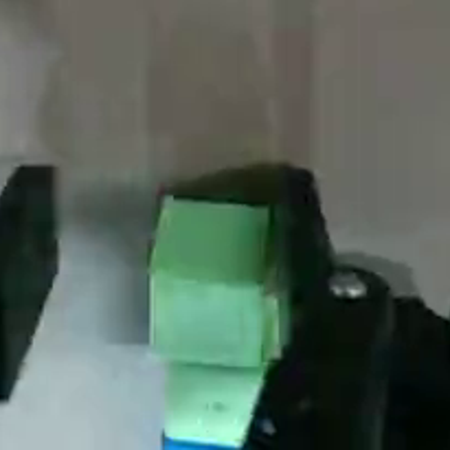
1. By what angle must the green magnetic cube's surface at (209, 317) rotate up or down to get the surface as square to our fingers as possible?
turn it 7° up
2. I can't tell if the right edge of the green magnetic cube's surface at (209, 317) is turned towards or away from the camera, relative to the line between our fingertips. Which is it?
towards
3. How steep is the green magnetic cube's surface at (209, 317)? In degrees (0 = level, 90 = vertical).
6°
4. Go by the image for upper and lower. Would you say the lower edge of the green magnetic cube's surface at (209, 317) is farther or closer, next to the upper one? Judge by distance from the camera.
farther
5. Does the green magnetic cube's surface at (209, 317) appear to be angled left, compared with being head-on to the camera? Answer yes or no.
yes
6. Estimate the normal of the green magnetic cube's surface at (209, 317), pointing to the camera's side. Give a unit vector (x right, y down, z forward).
x=-0.15, y=0.54, z=-0.83
